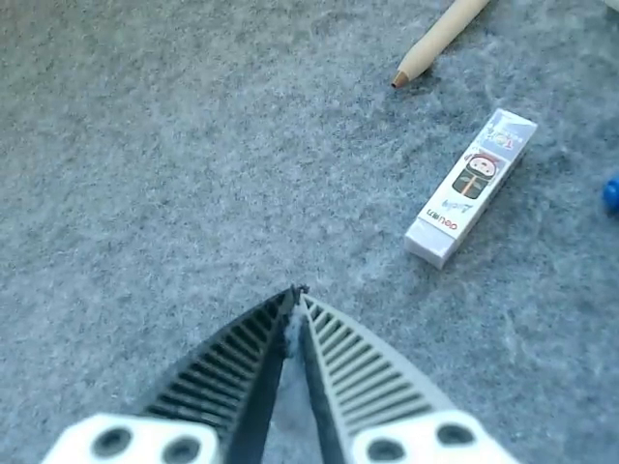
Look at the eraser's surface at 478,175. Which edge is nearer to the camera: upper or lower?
The lower edge.

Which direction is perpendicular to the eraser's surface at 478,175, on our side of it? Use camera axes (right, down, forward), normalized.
[-0.19, -0.32, -0.93]

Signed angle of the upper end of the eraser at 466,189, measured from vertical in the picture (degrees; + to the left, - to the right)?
-34

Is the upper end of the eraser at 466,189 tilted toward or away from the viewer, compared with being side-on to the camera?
Away from the viewer.

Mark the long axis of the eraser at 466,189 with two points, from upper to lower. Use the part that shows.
517,114 and 420,258

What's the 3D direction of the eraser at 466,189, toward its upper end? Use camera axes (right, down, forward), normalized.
[0.58, -0.81, 0.12]

